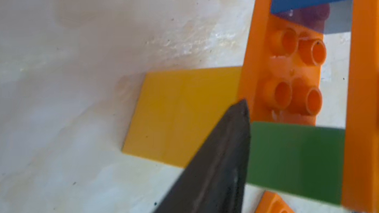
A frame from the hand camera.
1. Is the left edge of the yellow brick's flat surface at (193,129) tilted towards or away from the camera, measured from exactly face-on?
away
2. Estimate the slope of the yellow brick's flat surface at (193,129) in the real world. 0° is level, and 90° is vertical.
89°
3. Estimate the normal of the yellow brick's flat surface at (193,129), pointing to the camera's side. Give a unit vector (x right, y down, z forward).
[-0.85, -0.14, -0.51]
